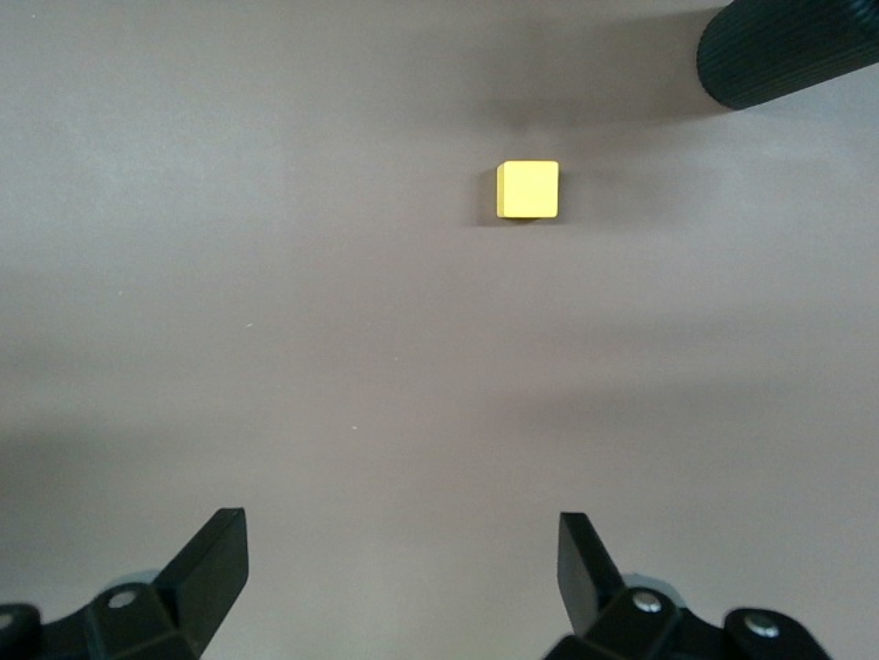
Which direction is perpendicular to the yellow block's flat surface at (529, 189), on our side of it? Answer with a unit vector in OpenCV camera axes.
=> [0.04, 0.17, -0.98]
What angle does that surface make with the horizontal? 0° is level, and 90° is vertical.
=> 1 degree.
